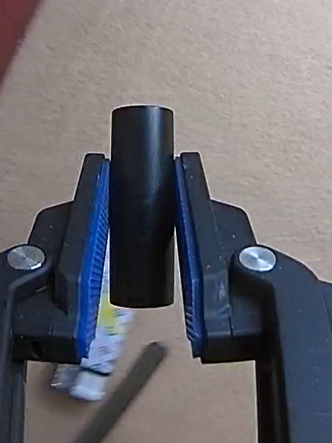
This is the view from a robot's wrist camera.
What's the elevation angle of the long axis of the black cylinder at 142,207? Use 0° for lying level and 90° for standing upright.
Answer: 13°
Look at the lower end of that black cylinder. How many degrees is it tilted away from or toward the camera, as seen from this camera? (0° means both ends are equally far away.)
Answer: away by 3°
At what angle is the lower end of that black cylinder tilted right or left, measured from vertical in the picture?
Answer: left by 3°
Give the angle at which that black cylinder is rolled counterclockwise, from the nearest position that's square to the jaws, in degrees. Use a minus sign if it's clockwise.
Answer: -3
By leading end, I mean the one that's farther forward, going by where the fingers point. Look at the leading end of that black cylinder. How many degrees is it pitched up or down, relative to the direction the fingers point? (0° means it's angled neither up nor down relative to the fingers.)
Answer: up by 58°
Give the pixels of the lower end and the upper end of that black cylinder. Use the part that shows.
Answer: 137,308 and 147,105
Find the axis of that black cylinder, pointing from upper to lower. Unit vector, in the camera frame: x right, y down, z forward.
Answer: x=-0.04, y=1.00, z=0.08
